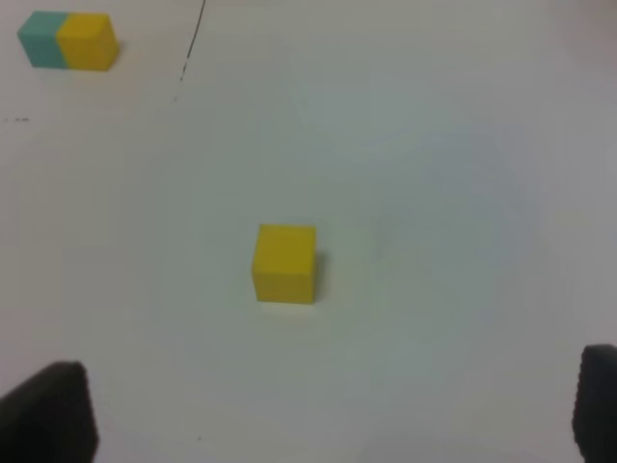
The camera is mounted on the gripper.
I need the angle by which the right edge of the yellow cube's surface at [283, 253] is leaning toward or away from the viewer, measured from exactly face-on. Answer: toward the viewer by 3 degrees
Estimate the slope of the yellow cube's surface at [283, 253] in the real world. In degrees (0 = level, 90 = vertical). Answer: 4 degrees
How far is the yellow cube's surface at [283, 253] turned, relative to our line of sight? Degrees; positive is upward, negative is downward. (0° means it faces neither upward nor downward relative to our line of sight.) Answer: 32
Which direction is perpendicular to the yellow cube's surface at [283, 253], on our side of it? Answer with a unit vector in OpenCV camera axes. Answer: [-0.01, -0.57, -0.82]
